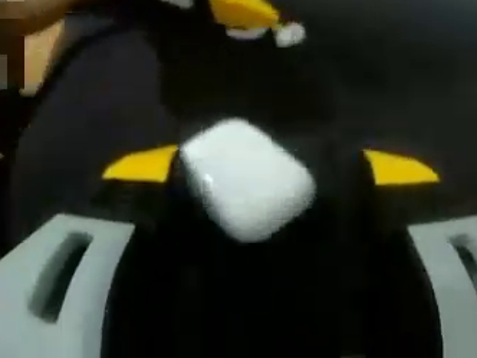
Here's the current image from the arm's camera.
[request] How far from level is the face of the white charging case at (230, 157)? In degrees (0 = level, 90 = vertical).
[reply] 8 deg.
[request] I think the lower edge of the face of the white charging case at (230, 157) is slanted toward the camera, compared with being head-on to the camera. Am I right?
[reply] Yes.
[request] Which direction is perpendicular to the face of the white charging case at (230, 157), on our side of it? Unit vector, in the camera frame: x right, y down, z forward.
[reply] [-0.17, -0.54, -0.82]
